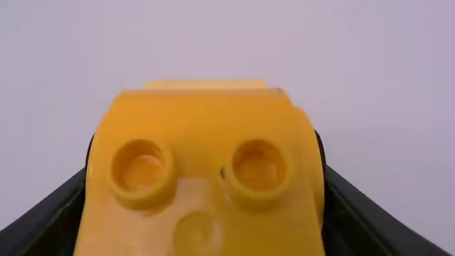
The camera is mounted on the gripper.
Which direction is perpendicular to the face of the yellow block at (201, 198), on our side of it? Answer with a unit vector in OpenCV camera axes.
[0.07, -0.33, -0.94]
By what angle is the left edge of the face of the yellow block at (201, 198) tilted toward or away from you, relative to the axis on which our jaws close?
Toward me by 1°
